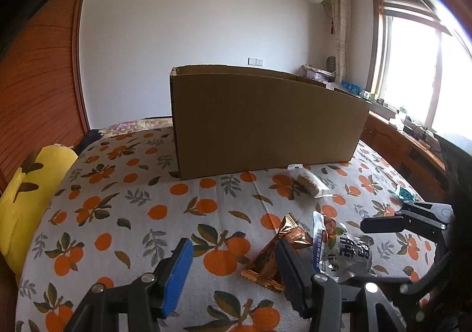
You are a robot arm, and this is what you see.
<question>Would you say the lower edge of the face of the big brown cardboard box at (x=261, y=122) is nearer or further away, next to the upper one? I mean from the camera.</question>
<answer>further away</answer>
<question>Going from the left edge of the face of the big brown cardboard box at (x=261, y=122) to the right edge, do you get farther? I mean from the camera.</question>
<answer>yes</answer>
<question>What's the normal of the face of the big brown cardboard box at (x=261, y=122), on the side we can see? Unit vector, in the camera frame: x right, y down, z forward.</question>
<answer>[0.31, 0.58, -0.75]</answer>
